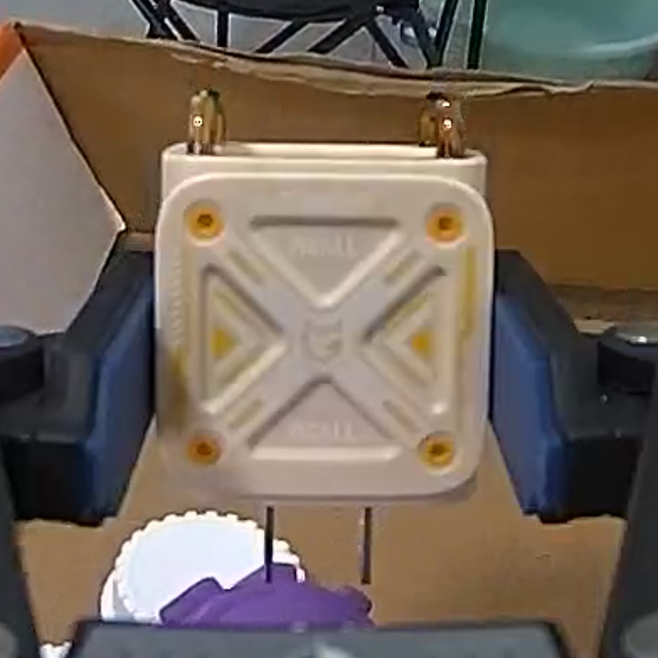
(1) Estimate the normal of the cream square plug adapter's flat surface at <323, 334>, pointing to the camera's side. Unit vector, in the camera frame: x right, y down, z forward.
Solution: x=0.06, y=0.21, z=-0.98
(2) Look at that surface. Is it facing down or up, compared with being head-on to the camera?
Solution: down
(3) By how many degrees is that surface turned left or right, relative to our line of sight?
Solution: right by 4°
